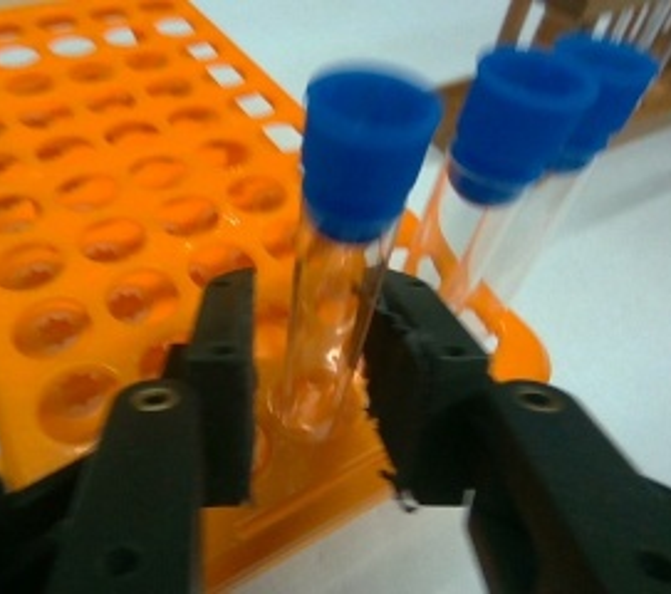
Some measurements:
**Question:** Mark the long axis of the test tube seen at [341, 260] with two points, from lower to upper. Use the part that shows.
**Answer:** [305, 440] and [379, 70]

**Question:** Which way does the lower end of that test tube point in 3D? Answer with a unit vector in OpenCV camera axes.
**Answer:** (-0.13, 0.66, 0.74)

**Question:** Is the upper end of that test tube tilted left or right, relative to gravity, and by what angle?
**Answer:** 2 degrees left

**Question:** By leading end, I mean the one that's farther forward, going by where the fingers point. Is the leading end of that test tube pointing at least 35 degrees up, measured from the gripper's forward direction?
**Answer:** no

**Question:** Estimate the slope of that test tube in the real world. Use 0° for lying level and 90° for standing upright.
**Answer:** 88 degrees

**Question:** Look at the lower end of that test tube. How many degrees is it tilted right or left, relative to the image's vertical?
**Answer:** 11 degrees left

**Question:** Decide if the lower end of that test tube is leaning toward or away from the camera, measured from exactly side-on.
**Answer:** away

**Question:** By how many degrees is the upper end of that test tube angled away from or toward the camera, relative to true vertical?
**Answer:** 1 degree away

